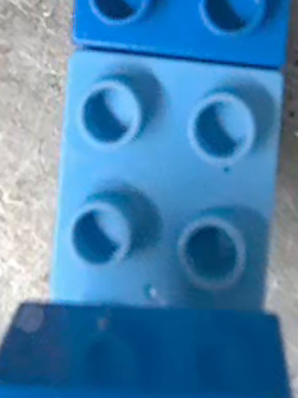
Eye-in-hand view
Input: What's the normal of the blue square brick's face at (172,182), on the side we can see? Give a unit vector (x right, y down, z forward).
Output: x=-0.11, y=0.21, z=-0.97
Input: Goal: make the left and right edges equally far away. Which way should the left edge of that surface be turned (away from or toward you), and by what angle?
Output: Turn it toward me by 5°.
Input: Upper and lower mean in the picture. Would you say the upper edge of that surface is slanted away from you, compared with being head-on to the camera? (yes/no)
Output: No.
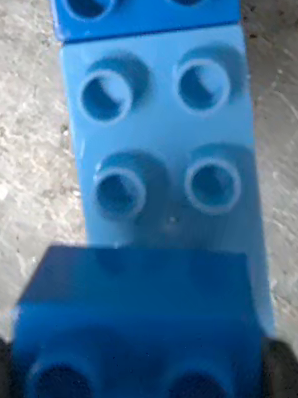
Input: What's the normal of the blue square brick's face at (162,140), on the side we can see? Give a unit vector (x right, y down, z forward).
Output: x=-0.03, y=0.41, z=-0.91
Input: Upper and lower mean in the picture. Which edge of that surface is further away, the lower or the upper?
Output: The lower edge.
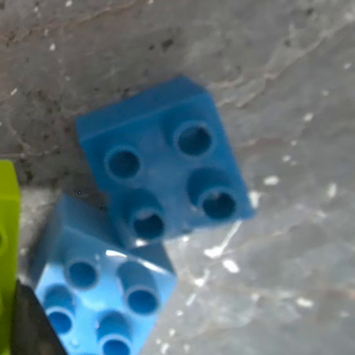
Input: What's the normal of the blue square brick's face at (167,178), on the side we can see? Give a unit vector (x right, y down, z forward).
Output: x=0.23, y=0.38, z=-0.90
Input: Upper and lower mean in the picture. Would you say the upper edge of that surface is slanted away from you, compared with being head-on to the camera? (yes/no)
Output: No.
